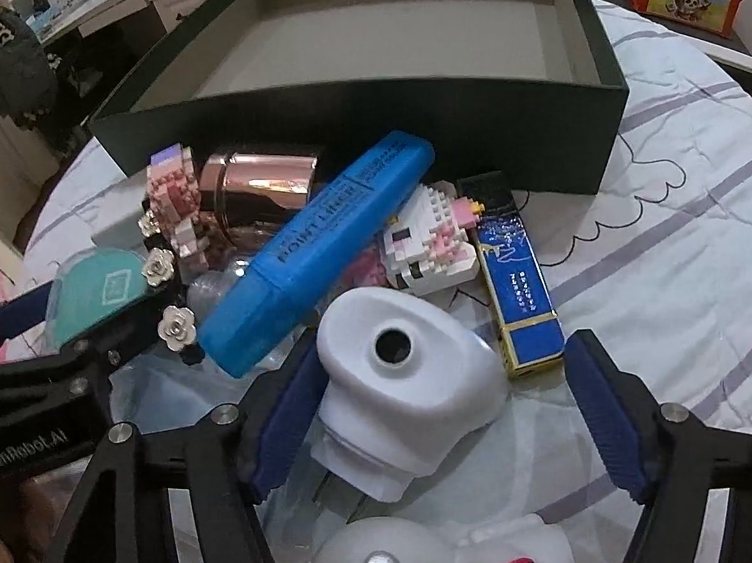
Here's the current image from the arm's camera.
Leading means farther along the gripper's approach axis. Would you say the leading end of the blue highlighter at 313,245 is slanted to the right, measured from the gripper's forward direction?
Yes.
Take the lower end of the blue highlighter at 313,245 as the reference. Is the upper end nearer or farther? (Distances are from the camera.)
Farther.
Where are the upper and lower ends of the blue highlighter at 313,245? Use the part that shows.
421,136 and 213,360
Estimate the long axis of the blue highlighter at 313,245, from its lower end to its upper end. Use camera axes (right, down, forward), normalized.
(0.59, -0.73, 0.36)
